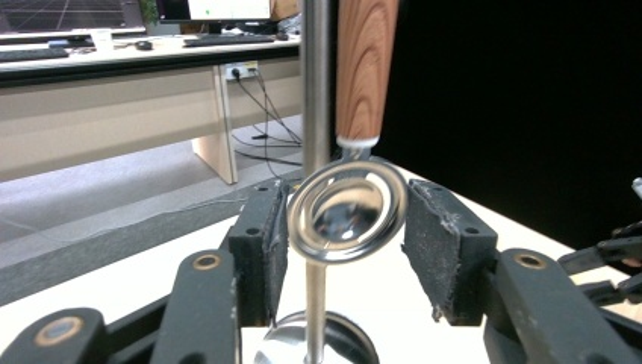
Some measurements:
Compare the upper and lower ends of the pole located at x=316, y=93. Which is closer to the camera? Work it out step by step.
Ends: upper x=317, y=0; lower x=316, y=175
Axis, lower to upper (right, down, forward): x=0.01, y=-0.87, z=-0.49
Result: upper
